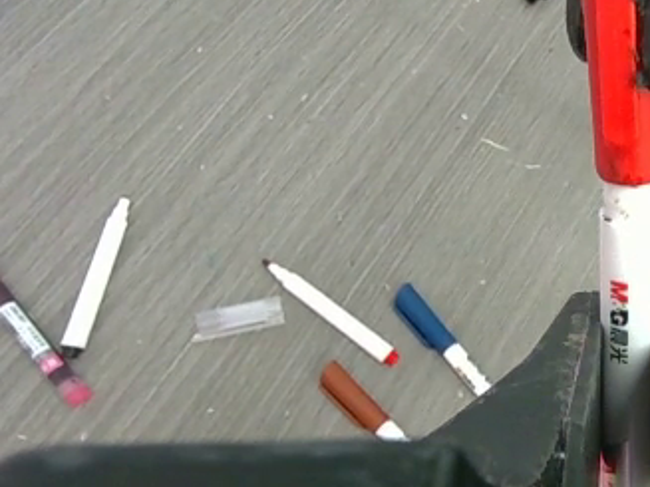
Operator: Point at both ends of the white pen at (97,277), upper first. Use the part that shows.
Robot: (125,199) and (68,358)
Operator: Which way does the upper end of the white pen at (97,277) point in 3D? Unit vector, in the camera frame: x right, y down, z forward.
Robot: x=0.20, y=-0.92, z=0.33
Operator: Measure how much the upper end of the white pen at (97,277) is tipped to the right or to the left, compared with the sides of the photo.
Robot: right by 20°
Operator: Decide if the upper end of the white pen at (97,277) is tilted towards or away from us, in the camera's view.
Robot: away
